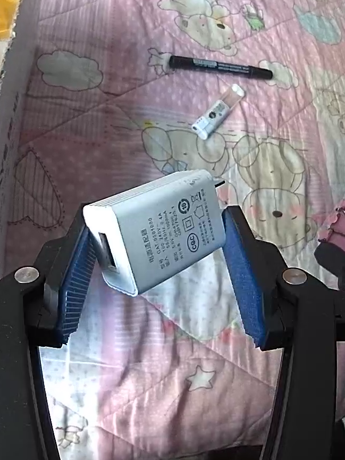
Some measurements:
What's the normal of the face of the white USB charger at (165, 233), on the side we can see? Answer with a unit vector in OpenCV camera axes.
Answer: x=0.61, y=0.03, z=-0.79
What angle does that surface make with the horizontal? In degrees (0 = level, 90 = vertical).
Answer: 19°
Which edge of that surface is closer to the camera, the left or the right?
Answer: left
